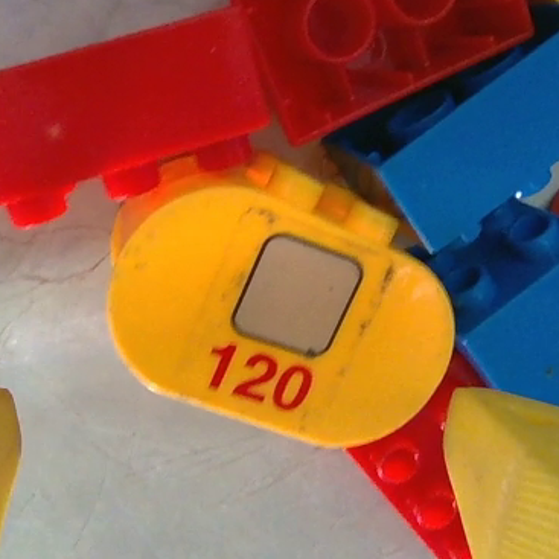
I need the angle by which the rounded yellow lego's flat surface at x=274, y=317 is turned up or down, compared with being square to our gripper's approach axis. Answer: up by 13 degrees
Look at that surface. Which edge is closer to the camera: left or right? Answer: left
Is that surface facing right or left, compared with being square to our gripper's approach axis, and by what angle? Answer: right by 10 degrees
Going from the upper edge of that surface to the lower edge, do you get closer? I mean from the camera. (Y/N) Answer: N
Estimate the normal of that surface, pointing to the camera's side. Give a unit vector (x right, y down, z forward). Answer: x=0.25, y=0.35, z=-0.90
